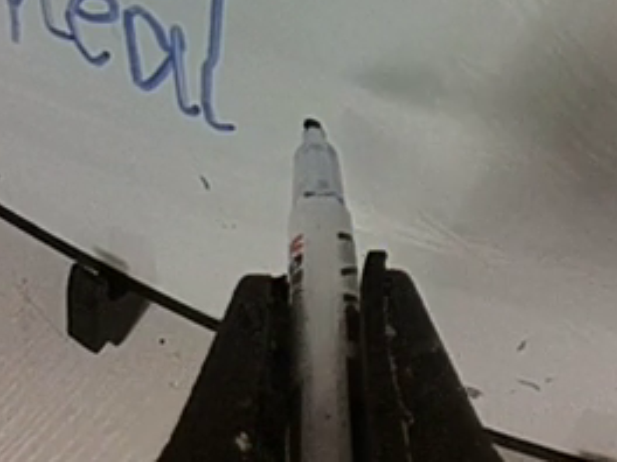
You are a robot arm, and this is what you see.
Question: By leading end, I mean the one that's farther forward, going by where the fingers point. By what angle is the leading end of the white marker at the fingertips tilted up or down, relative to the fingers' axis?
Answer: 24° down

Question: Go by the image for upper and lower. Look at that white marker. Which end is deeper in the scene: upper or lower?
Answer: The upper end

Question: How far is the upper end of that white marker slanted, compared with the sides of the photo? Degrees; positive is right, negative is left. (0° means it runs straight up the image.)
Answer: -1

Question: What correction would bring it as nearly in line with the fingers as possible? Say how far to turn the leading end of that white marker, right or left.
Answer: Turn it 1° right

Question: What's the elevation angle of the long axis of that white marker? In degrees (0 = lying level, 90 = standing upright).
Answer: 47°

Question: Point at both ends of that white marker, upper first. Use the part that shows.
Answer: (x=317, y=120) and (x=325, y=461)

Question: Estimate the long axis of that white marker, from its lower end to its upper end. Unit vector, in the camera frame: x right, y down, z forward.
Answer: x=0.00, y=-0.43, z=0.90

